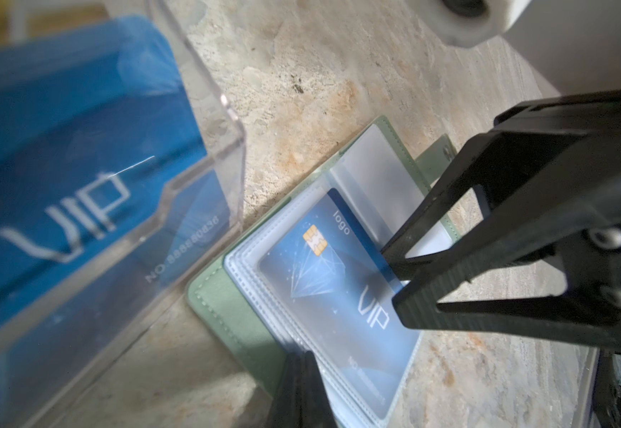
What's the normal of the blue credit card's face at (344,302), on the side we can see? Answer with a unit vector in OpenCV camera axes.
[0.52, -0.25, -0.81]
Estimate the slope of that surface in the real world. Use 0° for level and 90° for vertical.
1°
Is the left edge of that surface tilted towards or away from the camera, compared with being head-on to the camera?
Towards the camera
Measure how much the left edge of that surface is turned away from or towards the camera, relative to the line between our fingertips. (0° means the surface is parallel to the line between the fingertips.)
Towards the camera by 28°
